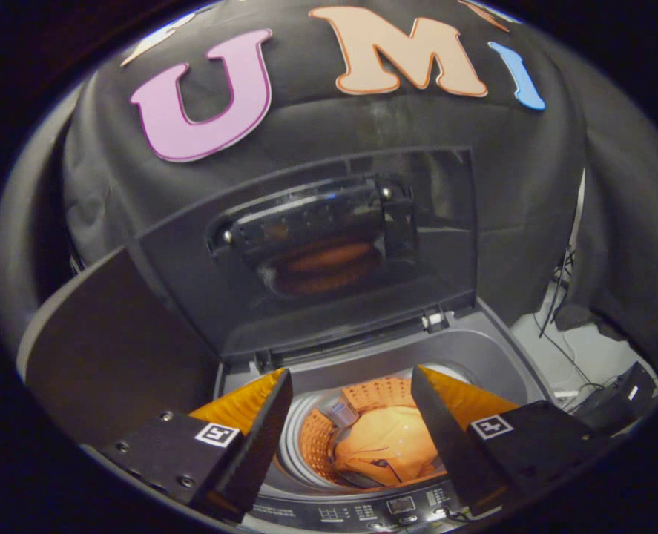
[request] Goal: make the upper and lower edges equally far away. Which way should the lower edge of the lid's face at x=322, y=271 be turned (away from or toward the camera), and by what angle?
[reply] Turn it 30 degrees toward the camera.
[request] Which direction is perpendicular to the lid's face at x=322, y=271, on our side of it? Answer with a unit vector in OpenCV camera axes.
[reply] (0.11, 0.49, -0.87)
